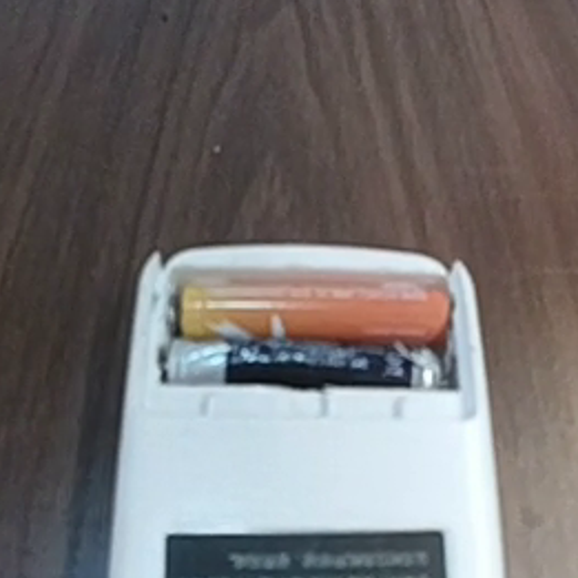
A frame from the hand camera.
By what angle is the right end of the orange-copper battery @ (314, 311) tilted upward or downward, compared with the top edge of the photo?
Downward by 1°.
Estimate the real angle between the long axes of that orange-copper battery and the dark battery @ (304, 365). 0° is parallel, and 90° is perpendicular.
2°.
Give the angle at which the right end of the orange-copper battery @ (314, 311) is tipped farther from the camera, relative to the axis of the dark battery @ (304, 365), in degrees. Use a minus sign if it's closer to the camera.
-1
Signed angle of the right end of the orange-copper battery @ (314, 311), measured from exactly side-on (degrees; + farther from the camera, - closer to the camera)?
2
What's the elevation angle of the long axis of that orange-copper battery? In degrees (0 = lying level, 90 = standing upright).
2°.
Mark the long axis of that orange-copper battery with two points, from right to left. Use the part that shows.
(450, 315) and (178, 309)
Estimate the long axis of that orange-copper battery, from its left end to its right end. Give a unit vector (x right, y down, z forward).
[1.00, 0.02, 0.00]
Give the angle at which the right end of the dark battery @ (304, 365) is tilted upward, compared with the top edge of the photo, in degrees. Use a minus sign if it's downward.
-2
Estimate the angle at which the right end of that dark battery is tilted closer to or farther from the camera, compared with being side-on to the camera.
Farther from the camera by 3°.
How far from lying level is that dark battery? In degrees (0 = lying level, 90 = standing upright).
0°.
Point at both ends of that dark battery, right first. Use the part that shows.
(442, 371) and (167, 361)
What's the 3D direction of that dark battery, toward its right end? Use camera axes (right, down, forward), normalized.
[1.00, 0.04, 0.03]
